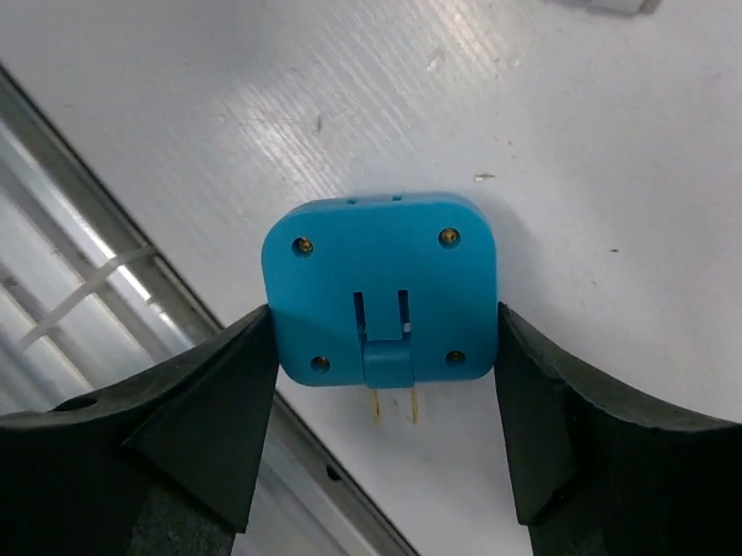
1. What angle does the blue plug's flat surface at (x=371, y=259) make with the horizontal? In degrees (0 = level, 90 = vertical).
8 degrees.
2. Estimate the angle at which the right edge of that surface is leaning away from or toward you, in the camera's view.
6 degrees toward.
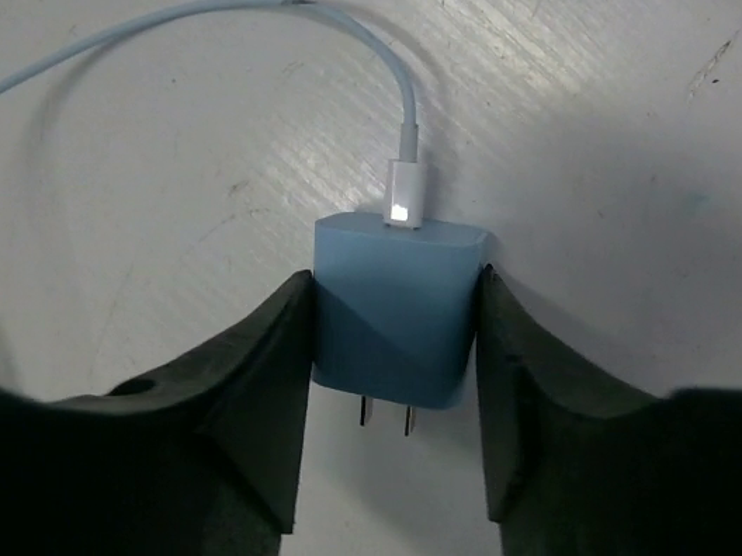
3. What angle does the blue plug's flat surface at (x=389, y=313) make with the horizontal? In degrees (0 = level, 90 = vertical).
4 degrees.
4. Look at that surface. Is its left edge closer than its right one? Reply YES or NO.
NO
